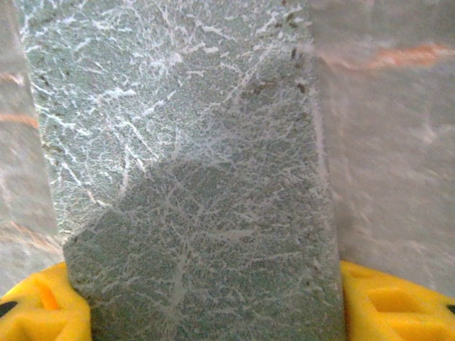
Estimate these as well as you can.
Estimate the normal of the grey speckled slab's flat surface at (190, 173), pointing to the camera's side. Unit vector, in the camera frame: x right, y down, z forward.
x=-0.05, y=0.12, z=-0.99
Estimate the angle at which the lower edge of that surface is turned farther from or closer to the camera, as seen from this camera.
farther by 7 degrees
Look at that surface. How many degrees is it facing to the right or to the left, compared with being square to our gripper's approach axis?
left by 2 degrees
